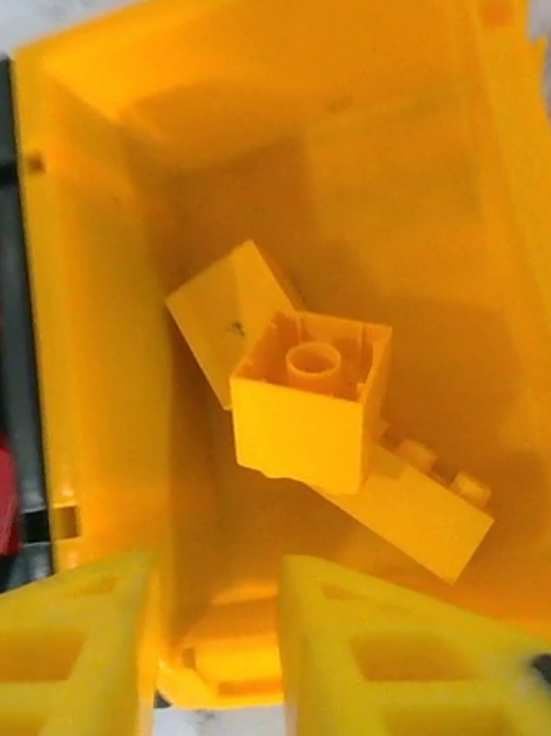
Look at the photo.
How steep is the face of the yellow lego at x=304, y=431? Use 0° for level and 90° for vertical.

34 degrees

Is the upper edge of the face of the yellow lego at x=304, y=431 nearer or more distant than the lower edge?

nearer

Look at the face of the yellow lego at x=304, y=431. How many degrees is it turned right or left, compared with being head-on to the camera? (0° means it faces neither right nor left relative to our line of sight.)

left by 16 degrees

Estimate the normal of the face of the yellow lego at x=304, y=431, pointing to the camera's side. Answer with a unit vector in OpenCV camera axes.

x=-0.26, y=0.48, z=-0.84

